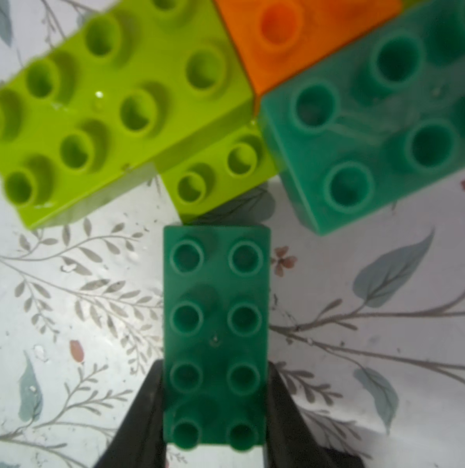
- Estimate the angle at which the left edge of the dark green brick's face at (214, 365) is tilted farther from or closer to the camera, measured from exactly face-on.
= 0°
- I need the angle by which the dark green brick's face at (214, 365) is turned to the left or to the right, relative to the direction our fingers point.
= 0°
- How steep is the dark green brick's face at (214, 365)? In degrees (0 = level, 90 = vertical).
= 9°
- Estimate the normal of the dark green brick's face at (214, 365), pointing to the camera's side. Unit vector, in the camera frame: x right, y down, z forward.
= (0.06, 0.03, -1.00)
